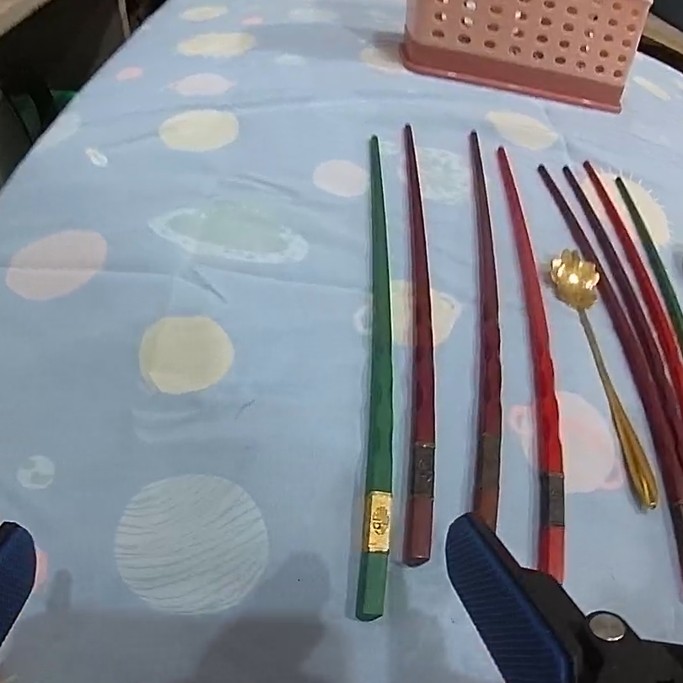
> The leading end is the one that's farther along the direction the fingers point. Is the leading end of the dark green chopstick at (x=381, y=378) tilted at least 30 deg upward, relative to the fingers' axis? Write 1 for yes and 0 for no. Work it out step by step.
Ends: upper (x=373, y=136); lower (x=368, y=620)
Axis, lower to upper (right, down, forward): x=0.04, y=-0.80, z=0.60
Fingers: x=-0.21, y=-0.21, z=0.96
Result: 1
